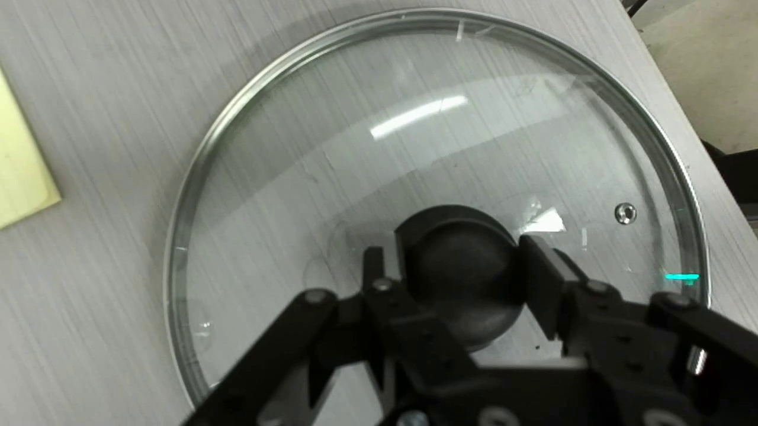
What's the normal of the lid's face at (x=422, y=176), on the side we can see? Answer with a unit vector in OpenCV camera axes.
x=0.02, y=-0.05, z=-1.00
